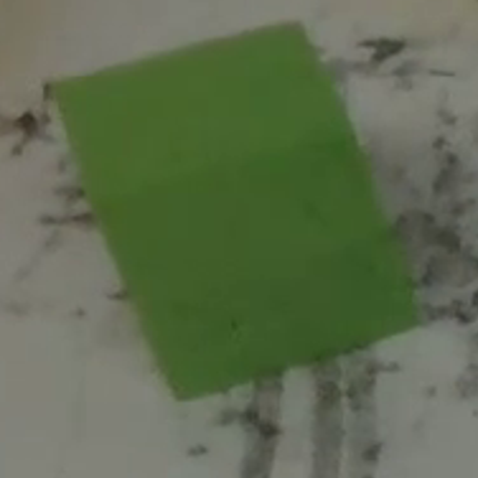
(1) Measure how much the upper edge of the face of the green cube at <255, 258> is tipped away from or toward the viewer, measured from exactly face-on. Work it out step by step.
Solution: Normal (right, down, forward): x=0.11, y=0.47, z=-0.87
Result: 29 degrees toward
